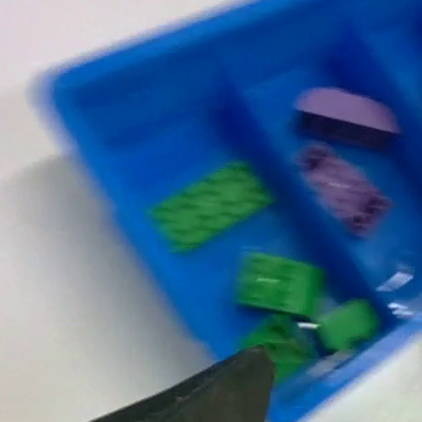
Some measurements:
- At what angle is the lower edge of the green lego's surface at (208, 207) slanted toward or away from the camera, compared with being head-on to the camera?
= Toward the camera by 21°
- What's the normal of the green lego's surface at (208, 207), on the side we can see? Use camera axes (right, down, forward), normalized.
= x=-0.13, y=-0.35, z=-0.93
